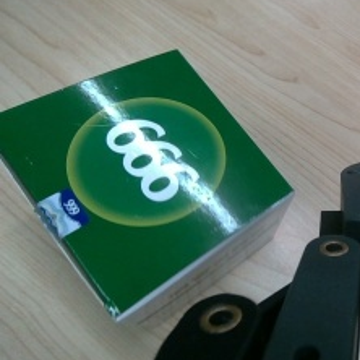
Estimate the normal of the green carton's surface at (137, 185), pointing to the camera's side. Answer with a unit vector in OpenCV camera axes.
x=-0.08, y=-0.39, z=-0.92
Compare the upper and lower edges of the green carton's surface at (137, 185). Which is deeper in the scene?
upper
